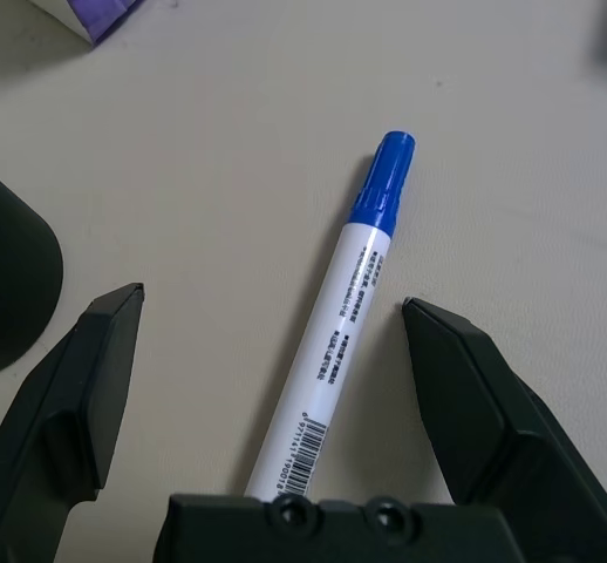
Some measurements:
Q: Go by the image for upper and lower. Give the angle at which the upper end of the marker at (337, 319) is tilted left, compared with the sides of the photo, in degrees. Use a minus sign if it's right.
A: -19
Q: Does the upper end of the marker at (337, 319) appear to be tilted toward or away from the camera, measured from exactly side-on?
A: away from the camera
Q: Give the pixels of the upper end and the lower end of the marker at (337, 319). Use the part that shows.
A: (401, 132) and (271, 506)
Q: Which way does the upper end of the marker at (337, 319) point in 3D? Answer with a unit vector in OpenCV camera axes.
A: (0.33, -0.90, 0.29)
